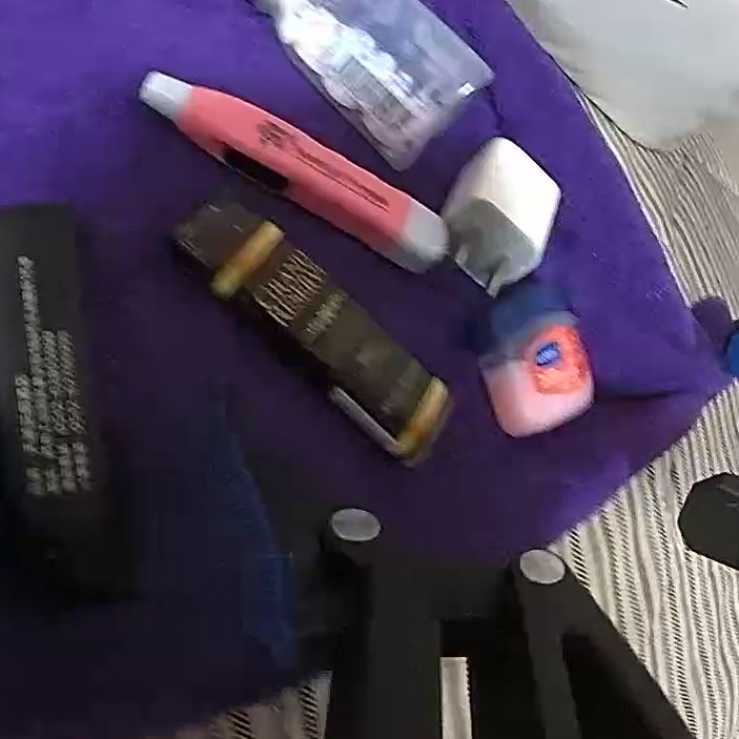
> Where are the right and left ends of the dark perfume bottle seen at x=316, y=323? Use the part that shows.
x=437, y=440 and x=191, y=208
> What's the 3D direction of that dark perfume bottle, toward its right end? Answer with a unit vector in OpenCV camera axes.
x=0.71, y=0.67, z=0.23
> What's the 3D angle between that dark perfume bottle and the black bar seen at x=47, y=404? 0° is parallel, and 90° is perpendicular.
36 deg
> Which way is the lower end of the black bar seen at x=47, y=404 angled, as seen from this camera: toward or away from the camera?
Toward
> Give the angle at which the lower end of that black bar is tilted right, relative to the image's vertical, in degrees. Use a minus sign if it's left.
9
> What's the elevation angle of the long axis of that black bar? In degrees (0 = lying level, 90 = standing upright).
1 deg
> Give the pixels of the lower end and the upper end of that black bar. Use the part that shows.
x=80, y=602 and x=19, y=205
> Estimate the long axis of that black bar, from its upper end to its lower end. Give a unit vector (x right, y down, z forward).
x=0.28, y=0.95, z=-0.13
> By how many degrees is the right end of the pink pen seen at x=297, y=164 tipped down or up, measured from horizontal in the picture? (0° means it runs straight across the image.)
30 deg down
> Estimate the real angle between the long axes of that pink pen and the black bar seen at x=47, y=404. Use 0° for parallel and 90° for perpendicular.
51 deg
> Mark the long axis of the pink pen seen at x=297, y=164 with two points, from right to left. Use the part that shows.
x=444, y=255 and x=144, y=79
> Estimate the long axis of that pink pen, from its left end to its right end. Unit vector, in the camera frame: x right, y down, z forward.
x=0.81, y=0.47, z=0.34
